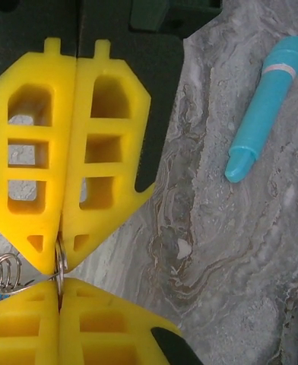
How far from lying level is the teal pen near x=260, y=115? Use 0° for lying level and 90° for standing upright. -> 3 degrees
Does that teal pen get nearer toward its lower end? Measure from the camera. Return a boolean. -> True
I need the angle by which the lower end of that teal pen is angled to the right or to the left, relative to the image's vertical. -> 22 degrees to the left
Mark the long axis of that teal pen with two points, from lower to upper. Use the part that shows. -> x=233, y=182 and x=292, y=36
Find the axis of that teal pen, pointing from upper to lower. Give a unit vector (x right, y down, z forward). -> [-0.39, 0.81, -0.43]
